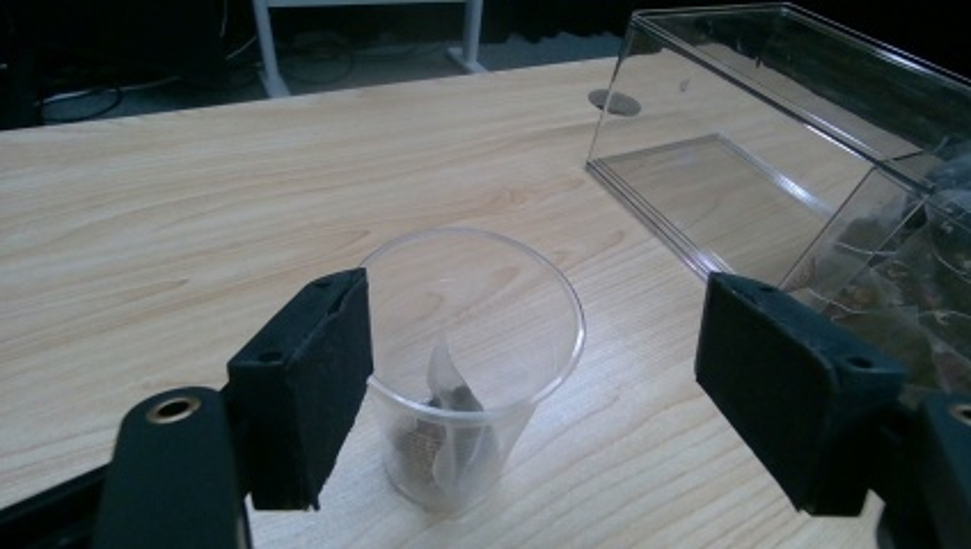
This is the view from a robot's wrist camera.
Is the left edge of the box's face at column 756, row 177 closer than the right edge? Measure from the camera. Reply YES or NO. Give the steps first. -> Normal (right, down, forward): [-0.87, 0.28, -0.42]
Result: NO
